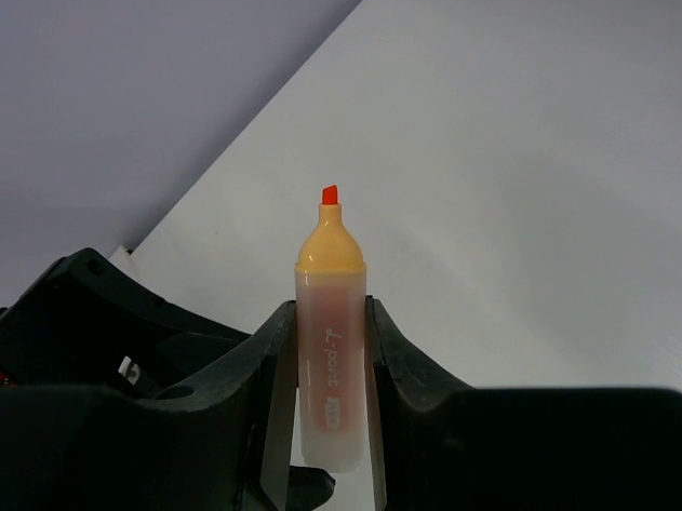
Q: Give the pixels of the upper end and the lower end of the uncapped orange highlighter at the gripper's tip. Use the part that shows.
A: <330, 186> and <335, 473>
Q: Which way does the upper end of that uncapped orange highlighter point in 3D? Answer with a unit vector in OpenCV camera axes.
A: x=-0.01, y=-0.98, z=-0.21
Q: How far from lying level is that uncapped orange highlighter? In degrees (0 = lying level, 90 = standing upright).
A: 32°
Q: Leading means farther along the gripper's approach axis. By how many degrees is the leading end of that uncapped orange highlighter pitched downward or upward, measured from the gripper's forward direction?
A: 52° upward
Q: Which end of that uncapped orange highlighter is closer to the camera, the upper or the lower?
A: the upper end
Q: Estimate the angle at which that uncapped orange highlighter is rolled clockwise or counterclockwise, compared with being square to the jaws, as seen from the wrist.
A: 0°
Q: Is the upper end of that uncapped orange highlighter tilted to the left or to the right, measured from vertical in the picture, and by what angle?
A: 1° to the left
